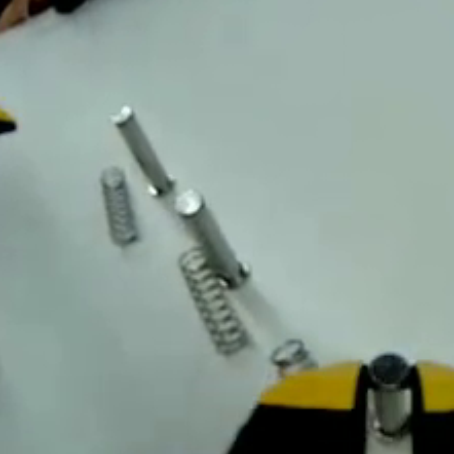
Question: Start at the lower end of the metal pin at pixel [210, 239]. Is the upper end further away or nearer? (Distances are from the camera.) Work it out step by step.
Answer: Ends: upper [182, 191]; lower [240, 285]
Axis, lower to upper (right, down, forward): [-0.32, -0.57, -0.76]
Result: Nearer

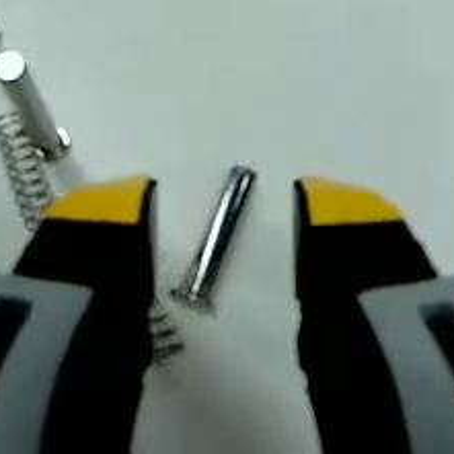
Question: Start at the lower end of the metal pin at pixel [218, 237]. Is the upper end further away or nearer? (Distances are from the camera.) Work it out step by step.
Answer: Ends: upper [244, 167]; lower [189, 307]
Axis, lower to upper (right, down, forward): [0.31, -0.87, 0.39]
Result: Further away

